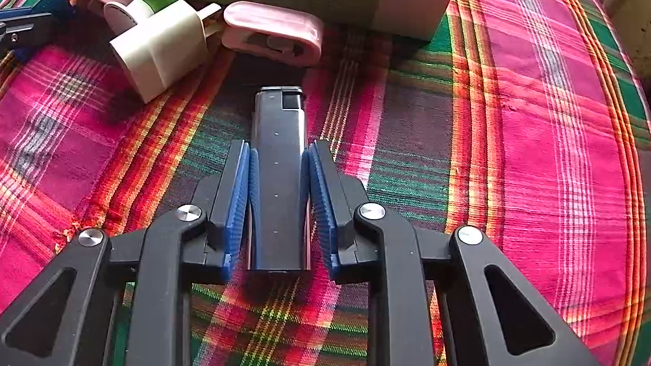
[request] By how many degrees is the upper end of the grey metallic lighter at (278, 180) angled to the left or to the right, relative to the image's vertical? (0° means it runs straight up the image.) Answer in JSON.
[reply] {"direction": "none", "degrees": 0}
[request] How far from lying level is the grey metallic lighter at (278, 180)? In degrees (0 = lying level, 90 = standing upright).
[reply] 2 deg
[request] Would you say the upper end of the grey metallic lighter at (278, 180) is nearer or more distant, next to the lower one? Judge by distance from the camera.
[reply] More distant
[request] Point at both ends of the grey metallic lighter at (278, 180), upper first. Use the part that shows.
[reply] (278, 86) and (278, 273)
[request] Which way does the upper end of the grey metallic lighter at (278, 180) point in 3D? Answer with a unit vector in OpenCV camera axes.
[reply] x=-0.07, y=-0.94, z=0.34
